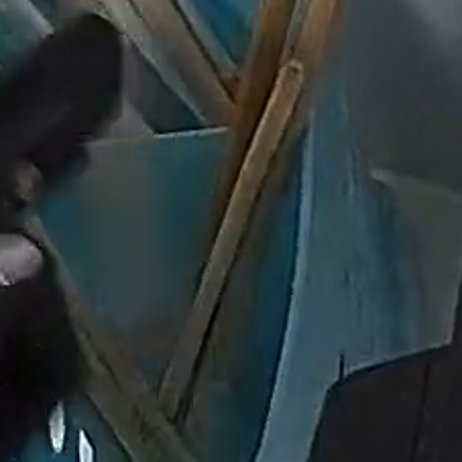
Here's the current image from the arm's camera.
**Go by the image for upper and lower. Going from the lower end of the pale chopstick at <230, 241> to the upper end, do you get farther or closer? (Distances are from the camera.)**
Closer

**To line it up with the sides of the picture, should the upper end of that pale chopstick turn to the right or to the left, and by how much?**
Turn it 21 degrees left

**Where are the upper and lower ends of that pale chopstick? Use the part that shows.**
<300, 62> and <163, 421>

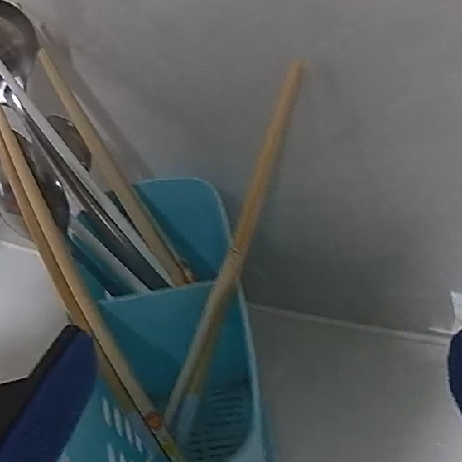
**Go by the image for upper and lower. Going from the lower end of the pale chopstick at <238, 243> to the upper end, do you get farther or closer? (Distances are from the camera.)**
Closer

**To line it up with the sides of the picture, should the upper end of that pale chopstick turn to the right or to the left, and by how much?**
Turn it 19 degrees left

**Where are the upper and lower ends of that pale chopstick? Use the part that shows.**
<303, 62> and <175, 425>

